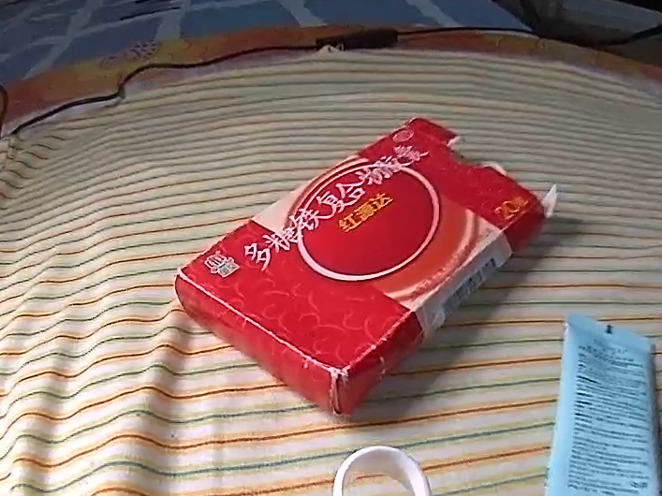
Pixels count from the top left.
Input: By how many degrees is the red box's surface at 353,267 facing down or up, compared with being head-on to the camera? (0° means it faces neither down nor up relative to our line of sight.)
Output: 47° up
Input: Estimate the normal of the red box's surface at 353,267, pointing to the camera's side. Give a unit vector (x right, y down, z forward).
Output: (0.01, -0.75, -0.66)
